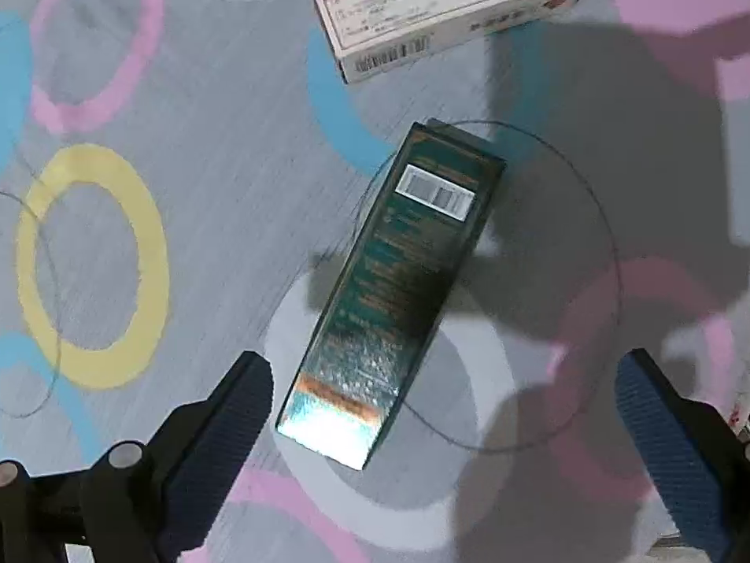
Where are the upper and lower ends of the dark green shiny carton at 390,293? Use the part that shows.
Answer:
462,130 and 320,455
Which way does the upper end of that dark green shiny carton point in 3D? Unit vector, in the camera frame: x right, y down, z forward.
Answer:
x=0.40, y=-0.91, z=-0.06
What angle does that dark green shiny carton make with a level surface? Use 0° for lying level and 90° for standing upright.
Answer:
1°.
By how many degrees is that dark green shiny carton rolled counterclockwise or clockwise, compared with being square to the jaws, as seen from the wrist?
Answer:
Clockwise by 25°.
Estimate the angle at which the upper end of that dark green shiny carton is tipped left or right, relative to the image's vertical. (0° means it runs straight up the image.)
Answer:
Right by 24°.
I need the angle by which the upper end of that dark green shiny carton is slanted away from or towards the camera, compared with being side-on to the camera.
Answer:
Towards by 5°.
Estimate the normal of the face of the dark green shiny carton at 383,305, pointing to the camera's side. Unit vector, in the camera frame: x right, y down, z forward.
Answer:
x=-0.09, y=0.02, z=-1.00
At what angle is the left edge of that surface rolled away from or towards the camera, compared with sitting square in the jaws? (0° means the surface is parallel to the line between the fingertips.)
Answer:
Towards by 2°.
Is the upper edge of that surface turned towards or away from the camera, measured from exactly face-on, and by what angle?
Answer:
Towards by 4°.
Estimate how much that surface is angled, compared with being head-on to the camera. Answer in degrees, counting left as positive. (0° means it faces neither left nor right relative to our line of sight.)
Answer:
4
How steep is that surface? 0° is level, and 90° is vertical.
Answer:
1°.
